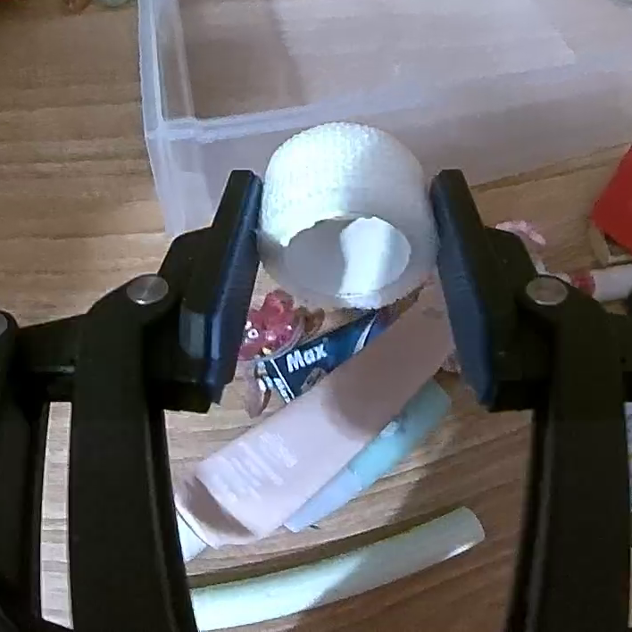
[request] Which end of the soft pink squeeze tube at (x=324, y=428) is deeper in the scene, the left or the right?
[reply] right
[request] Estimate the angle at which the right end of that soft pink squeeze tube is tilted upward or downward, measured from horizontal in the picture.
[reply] up by 40°
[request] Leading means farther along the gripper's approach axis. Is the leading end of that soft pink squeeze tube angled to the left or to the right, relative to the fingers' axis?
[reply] right
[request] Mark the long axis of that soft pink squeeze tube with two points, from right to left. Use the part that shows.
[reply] (x=448, y=313) and (x=190, y=527)
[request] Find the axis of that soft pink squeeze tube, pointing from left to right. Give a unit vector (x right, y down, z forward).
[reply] (0.73, -0.61, 0.29)
